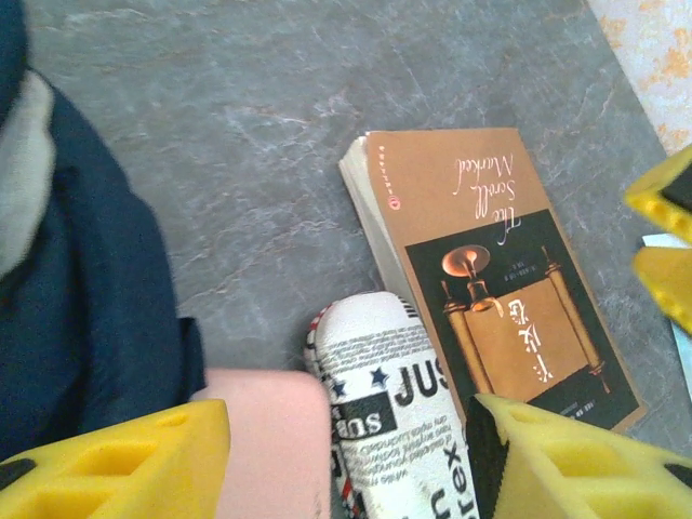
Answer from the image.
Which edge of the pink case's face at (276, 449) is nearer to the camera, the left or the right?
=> The left edge
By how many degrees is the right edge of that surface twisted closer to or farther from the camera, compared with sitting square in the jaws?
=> Farther from the camera by 25°
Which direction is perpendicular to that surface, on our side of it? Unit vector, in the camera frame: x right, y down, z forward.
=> x=0.40, y=-0.32, z=-0.86
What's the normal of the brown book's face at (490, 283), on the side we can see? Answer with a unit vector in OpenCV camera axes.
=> x=0.45, y=-0.28, z=-0.85
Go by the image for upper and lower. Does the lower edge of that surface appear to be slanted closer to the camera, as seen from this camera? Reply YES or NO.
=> YES
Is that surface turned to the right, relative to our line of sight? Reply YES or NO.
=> YES
